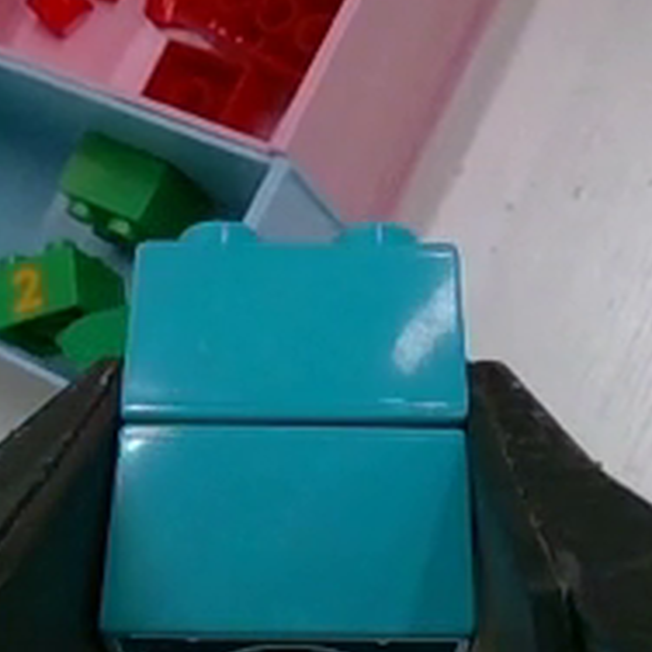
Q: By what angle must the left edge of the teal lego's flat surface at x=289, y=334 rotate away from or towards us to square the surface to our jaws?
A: 0°
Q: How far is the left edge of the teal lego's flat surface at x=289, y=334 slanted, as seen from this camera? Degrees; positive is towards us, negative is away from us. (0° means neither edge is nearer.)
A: -3
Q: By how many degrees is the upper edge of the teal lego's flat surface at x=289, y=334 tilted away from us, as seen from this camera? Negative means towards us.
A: 27
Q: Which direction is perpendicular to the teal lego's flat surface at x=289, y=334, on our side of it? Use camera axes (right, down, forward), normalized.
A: [-0.02, -0.46, -0.89]
